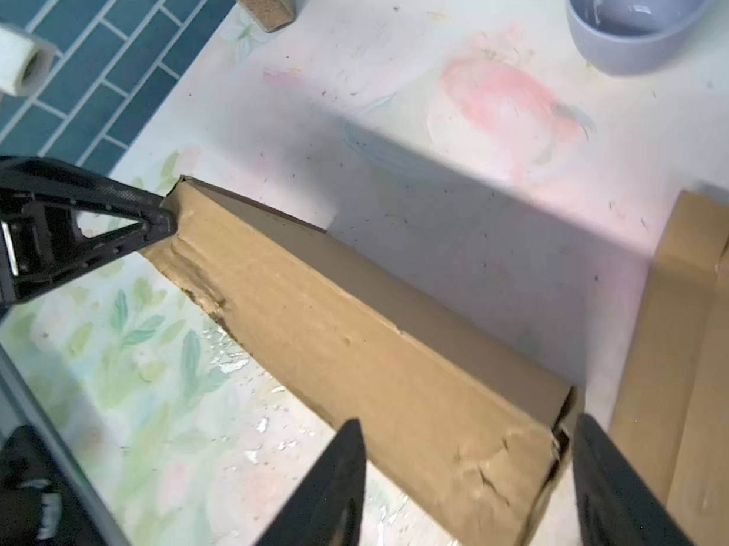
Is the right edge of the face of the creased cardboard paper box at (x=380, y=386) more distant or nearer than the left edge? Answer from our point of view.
nearer
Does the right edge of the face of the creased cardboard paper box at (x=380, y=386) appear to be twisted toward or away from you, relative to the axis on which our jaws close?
toward
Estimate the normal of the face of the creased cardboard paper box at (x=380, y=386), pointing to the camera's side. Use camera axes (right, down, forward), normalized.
(-0.41, -0.35, -0.84)
